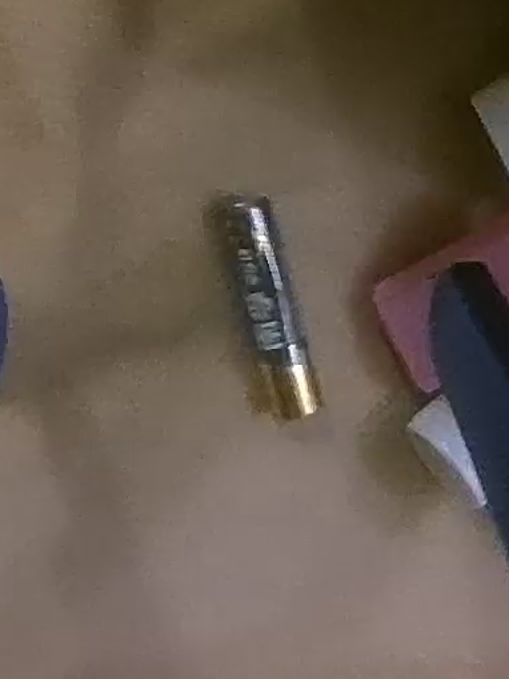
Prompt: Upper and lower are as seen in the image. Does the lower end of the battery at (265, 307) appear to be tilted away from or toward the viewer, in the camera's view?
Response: away from the viewer

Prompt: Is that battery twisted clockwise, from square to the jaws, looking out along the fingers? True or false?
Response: false

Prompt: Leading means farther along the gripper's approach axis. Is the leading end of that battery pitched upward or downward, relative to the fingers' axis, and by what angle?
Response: upward by 72 degrees

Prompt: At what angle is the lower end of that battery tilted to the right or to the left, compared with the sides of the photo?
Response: to the right by 13 degrees

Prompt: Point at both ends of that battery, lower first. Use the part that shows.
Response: (291, 422) and (239, 191)

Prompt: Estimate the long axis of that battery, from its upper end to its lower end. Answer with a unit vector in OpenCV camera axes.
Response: (0.21, 0.93, 0.30)

